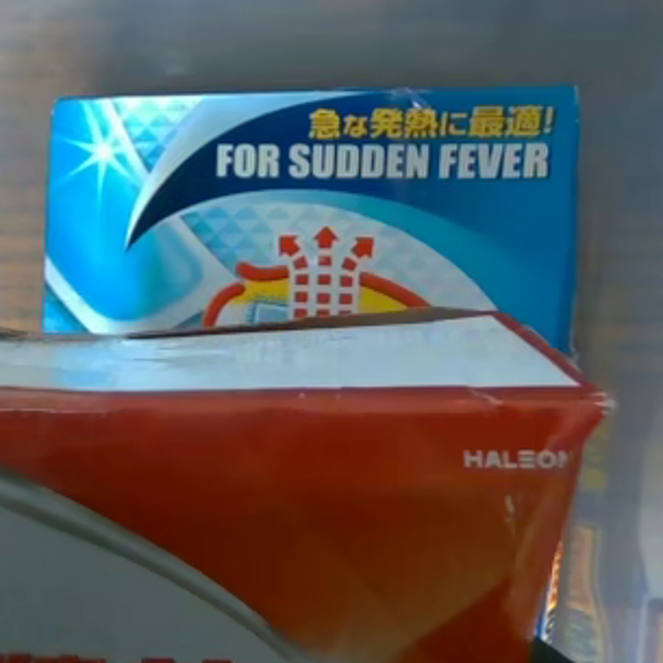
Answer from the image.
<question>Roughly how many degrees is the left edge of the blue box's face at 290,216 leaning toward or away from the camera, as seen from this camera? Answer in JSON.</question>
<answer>{"direction": "toward", "degrees": 1}</answer>
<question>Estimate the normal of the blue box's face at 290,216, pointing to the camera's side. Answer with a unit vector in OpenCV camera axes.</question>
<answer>x=0.08, y=-0.05, z=-1.00</answer>
